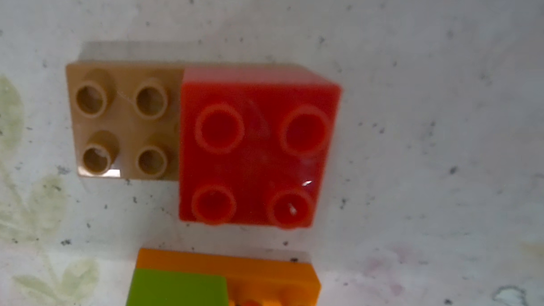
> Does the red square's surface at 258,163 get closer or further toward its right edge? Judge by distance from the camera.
Further
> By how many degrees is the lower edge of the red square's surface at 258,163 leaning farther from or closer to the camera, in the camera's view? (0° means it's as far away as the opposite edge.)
20° farther
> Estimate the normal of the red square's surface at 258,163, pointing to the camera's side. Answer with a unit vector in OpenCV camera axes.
x=0.20, y=0.31, z=-0.93
